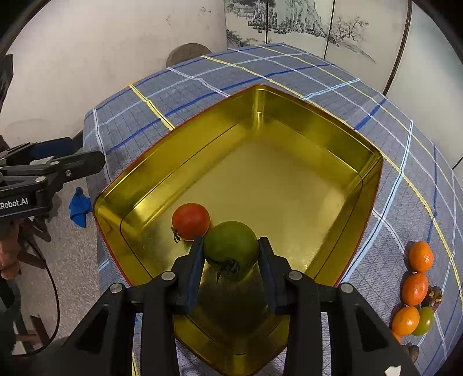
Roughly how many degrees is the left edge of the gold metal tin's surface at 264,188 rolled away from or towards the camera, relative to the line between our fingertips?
3° away
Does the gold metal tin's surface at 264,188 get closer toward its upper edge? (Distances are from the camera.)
nope
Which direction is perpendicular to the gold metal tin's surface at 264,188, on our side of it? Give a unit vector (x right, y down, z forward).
(-0.03, -0.50, -0.86)
